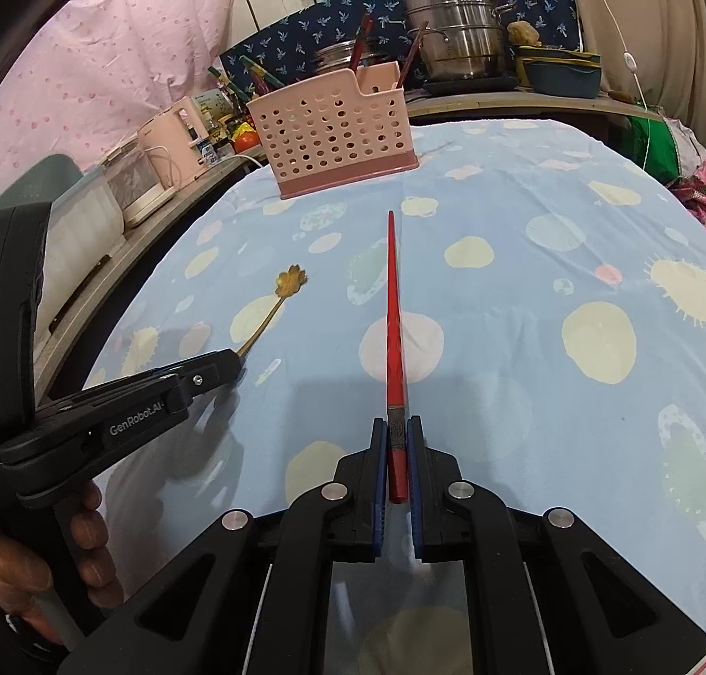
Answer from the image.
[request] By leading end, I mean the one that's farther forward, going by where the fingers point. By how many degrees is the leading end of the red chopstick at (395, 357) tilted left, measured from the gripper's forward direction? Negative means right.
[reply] 2
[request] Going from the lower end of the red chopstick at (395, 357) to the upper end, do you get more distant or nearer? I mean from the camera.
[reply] More distant
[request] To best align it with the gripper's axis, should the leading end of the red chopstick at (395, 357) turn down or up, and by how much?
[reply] Turn it 32 degrees down
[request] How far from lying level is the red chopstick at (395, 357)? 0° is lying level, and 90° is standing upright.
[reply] 4 degrees
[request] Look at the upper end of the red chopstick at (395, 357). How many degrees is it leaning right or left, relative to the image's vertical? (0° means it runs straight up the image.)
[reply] 2 degrees left
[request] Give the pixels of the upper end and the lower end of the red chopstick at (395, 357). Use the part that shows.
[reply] (390, 211) and (400, 504)
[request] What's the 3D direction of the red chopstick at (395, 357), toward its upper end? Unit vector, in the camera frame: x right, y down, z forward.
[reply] (0.07, -0.70, 0.71)
